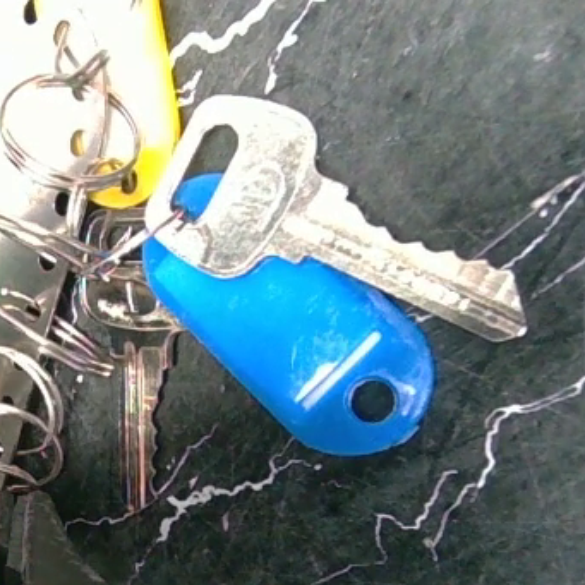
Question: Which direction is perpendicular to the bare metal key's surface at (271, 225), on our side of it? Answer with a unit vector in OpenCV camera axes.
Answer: (-0.19, -0.12, -0.97)

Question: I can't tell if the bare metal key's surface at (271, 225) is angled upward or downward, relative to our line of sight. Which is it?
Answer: up

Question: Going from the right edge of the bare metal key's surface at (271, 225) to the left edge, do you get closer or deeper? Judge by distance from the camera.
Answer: deeper

